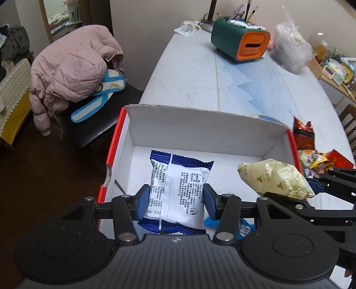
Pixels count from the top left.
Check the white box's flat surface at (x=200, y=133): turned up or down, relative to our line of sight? Down.
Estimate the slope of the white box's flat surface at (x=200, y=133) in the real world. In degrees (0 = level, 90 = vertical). 86 deg.
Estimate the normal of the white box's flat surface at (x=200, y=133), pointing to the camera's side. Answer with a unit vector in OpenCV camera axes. x=-0.06, y=0.81, z=-0.58
